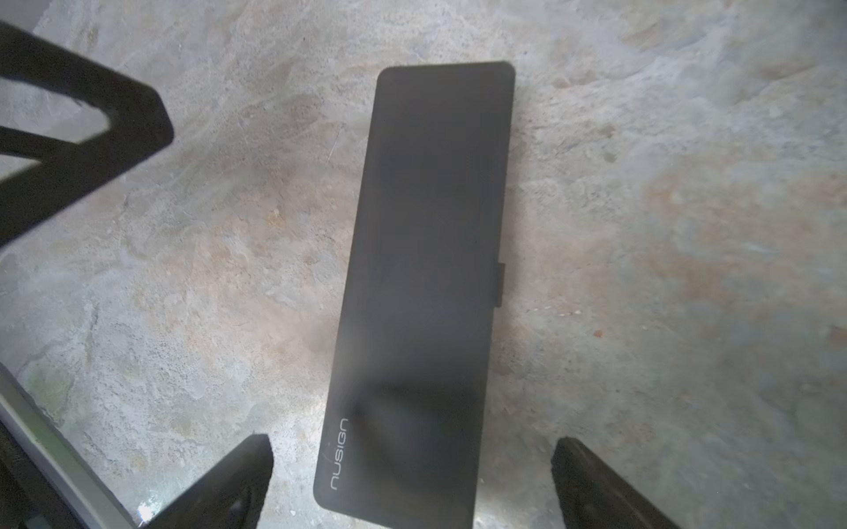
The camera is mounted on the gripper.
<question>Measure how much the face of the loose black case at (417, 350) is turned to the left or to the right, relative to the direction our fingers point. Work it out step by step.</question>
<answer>Normal (right, down, forward): x=-0.21, y=-0.23, z=-0.95
Fingers: x=-0.02, y=-0.42, z=0.91
Result: 18° to the left</answer>
